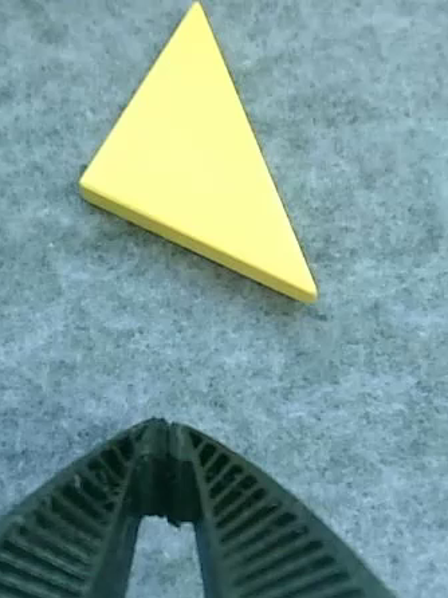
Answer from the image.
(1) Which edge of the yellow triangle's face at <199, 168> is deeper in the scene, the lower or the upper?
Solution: Upper.
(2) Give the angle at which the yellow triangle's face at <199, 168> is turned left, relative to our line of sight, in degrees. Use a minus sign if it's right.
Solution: -2
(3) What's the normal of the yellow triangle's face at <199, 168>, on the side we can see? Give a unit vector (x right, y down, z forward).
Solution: x=0.06, y=-0.33, z=-0.94
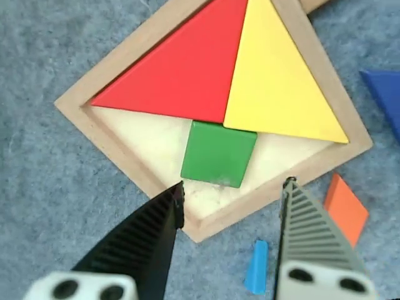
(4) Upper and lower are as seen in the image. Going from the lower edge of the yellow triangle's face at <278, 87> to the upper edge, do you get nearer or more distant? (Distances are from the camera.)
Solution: Nearer.
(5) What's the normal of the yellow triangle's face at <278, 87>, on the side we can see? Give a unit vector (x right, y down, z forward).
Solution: x=-0.01, y=0.45, z=-0.89
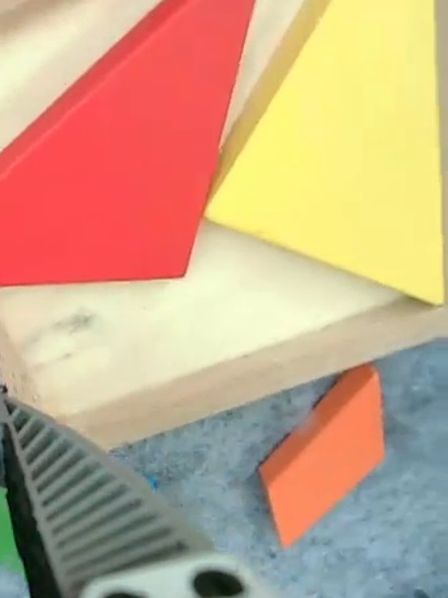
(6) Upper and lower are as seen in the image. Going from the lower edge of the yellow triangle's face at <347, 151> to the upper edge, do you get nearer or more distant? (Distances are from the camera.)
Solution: Nearer.
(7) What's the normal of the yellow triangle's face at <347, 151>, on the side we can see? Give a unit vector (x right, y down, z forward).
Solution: x=0.33, y=0.53, z=-0.79
